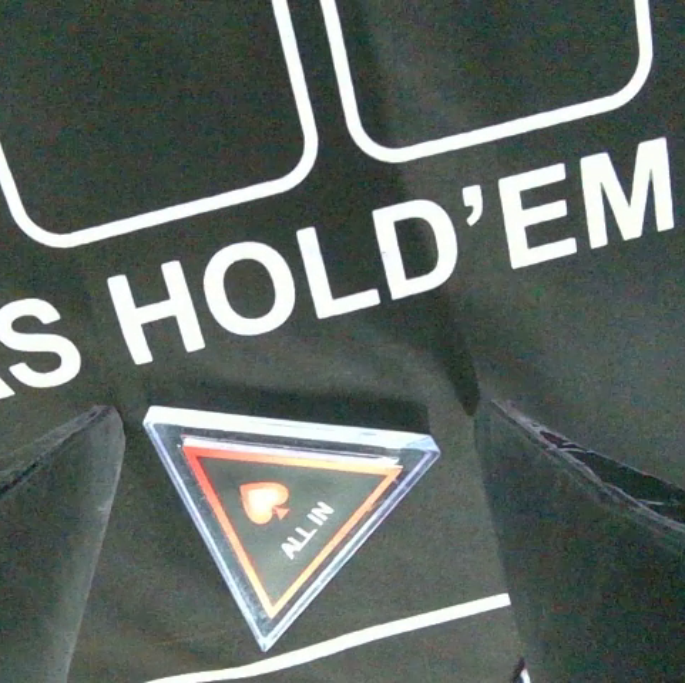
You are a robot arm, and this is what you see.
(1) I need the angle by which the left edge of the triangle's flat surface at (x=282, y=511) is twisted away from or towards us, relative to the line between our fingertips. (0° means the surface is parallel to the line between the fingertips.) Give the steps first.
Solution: Normal (right, down, forward): x=0.10, y=0.27, z=-0.96
Line between the fingertips: x=1.00, y=0.00, z=0.06
Result: 2° towards us.
